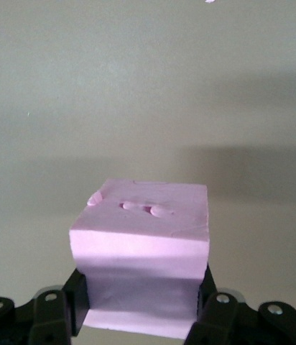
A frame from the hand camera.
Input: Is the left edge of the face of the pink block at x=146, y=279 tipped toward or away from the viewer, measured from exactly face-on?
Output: Away
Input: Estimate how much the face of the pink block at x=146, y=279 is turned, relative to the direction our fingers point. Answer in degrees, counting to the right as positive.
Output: -8
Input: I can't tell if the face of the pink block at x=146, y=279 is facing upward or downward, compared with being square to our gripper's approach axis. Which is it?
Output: Down
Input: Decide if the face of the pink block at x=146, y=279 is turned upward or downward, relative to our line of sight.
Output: Down
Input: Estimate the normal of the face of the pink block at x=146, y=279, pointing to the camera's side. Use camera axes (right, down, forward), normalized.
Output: x=-0.17, y=0.37, z=-0.91
